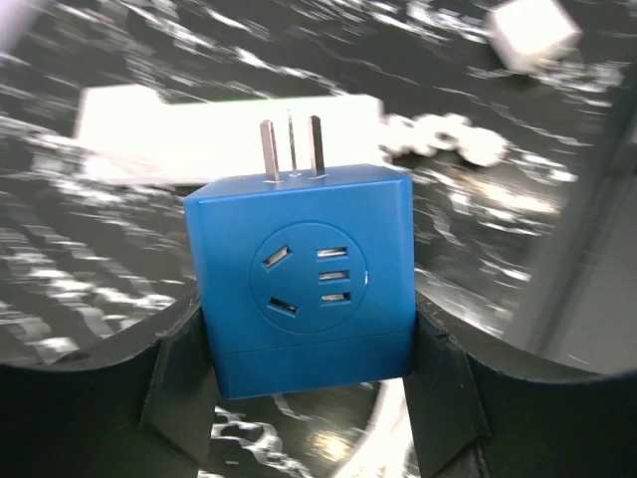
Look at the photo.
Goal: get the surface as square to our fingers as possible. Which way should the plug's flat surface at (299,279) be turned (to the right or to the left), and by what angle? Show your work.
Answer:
Normal (right, down, forward): x=0.08, y=0.27, z=-0.96
Fingers: x=0.01, y=-0.76, z=0.66
Result: turn it to the left by 5°
